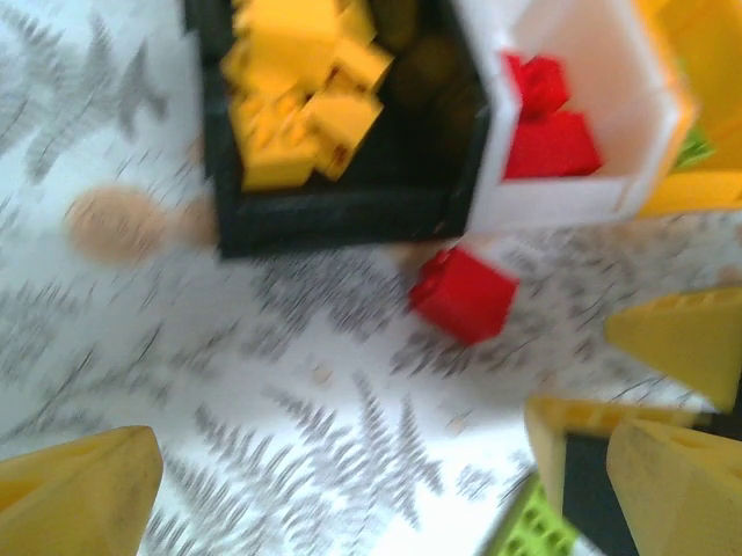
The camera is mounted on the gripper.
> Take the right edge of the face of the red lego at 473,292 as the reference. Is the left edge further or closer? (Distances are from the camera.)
Closer.
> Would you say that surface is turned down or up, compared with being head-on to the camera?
Up.
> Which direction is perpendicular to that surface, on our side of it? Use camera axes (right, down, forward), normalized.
x=0.29, y=-0.30, z=-0.91
